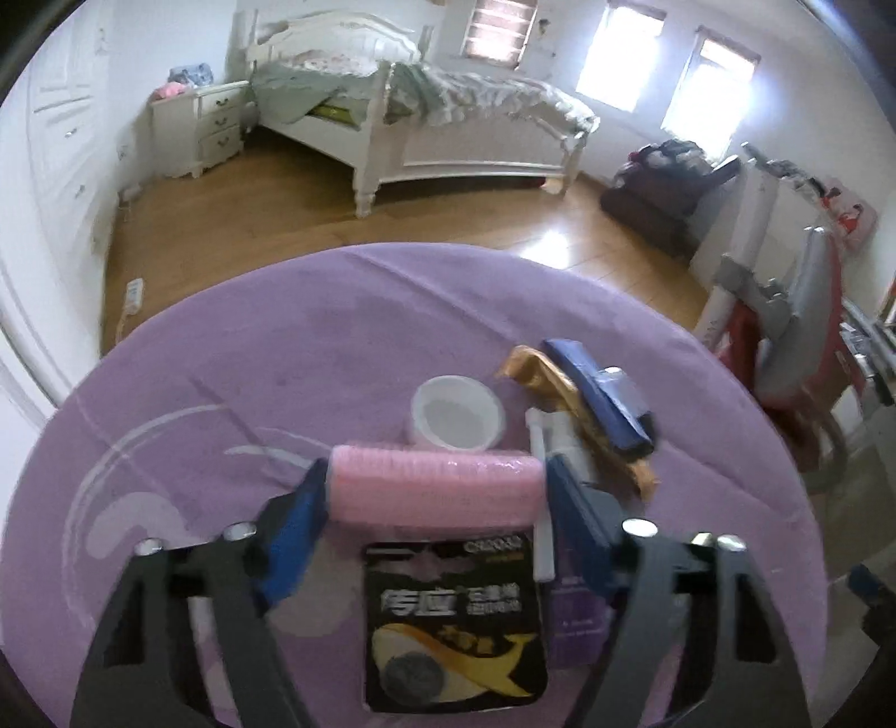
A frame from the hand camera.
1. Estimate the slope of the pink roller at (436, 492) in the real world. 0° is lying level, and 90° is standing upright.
7 deg
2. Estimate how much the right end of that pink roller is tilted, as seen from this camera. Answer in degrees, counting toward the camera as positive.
-6
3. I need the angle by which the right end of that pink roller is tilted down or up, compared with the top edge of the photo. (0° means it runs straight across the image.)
down by 2 deg
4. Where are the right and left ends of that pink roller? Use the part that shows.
(545, 491) and (327, 485)
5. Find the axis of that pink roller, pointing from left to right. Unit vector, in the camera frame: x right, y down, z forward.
x=0.99, y=0.07, z=0.12
